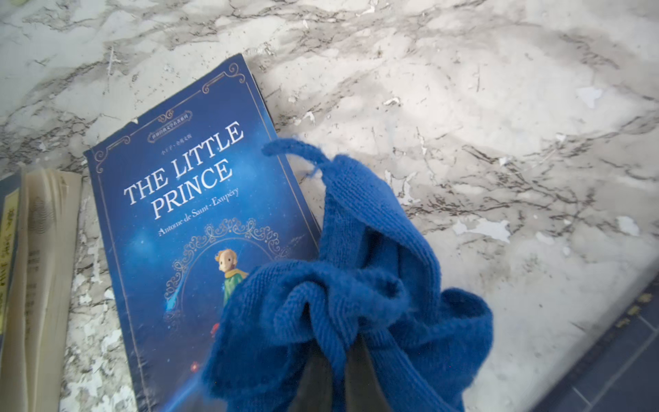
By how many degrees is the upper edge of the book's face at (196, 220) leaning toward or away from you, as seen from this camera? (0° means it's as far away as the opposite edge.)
10° away
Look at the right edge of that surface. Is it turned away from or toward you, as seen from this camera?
toward
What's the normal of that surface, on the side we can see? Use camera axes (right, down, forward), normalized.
x=-0.16, y=-0.18, z=-0.97
